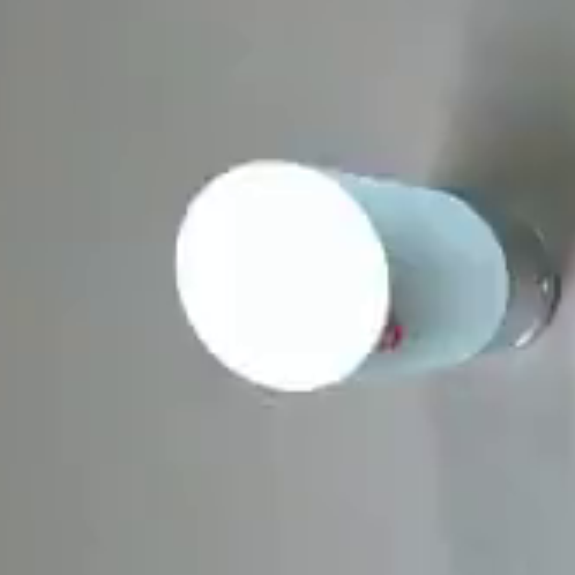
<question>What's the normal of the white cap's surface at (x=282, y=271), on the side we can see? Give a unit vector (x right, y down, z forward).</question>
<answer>(-0.42, 0.03, -0.90)</answer>
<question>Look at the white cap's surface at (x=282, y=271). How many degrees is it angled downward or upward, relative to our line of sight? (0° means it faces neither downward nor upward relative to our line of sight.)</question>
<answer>1 degree down.</answer>
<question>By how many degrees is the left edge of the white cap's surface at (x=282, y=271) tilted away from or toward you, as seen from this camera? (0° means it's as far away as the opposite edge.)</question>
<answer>25 degrees away.</answer>
